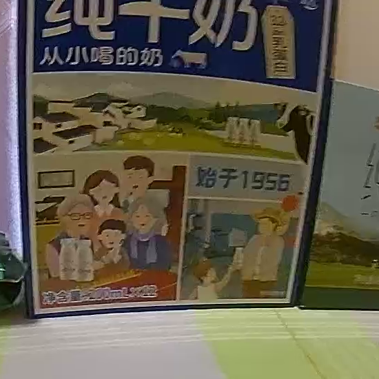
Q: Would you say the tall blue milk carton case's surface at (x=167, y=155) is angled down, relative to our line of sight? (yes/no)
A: yes
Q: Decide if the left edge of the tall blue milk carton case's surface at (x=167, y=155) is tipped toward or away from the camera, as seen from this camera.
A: toward
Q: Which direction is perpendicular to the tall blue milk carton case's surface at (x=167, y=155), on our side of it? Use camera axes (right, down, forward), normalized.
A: x=0.28, y=0.21, z=-0.94
